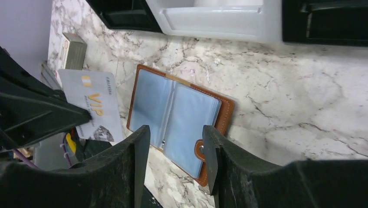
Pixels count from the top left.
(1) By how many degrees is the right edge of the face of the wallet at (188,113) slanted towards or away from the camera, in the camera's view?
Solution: 38 deg towards
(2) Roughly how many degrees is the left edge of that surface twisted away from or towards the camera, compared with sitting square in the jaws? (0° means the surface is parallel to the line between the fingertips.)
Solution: 39 deg away
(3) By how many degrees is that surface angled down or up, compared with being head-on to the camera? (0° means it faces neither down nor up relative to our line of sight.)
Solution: 4 deg down
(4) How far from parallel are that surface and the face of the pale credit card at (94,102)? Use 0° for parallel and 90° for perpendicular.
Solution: 43 deg
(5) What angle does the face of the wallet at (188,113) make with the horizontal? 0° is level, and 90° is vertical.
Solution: 2 deg
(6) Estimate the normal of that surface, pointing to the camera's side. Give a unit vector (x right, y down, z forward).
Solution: (-0.63, 0.02, -0.78)
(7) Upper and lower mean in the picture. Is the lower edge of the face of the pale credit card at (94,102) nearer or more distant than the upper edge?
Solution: more distant
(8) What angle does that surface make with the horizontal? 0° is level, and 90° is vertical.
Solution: 43 deg
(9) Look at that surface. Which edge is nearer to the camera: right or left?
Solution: right
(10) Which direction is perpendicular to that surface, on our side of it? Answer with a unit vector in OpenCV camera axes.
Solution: (-0.10, 0.51, -0.85)
